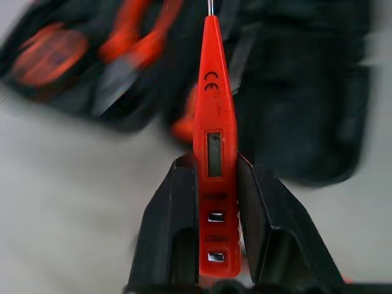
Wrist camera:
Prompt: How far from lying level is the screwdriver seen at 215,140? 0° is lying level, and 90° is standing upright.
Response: 19°

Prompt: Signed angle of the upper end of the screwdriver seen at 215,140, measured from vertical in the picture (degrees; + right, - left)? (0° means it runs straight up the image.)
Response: -2

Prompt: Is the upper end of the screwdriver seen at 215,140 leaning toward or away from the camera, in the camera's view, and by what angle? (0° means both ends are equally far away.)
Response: away from the camera by 3°

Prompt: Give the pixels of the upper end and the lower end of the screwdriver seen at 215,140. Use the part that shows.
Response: 211,0 and 218,277

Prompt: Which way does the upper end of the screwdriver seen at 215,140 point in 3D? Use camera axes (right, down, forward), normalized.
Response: (-0.03, -1.00, 0.02)

